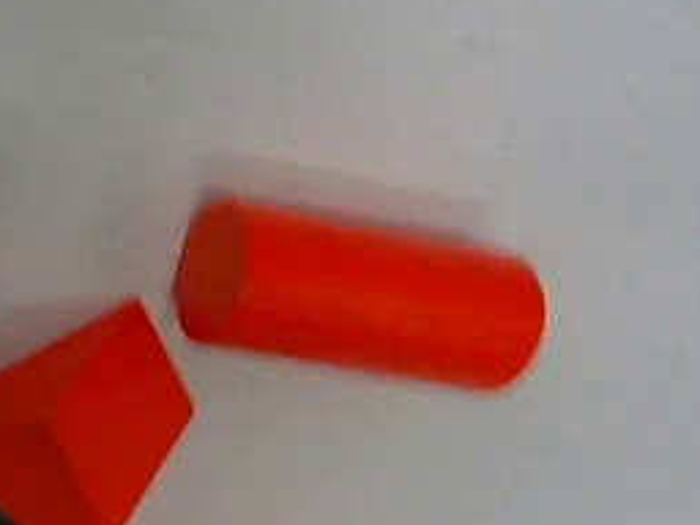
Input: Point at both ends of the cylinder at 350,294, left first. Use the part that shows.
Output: 180,260 and 543,334
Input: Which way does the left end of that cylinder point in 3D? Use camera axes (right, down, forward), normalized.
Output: [-0.85, -0.19, -0.49]
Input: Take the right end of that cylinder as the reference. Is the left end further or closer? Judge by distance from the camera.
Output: Closer.
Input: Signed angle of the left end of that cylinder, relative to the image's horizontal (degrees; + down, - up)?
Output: -11
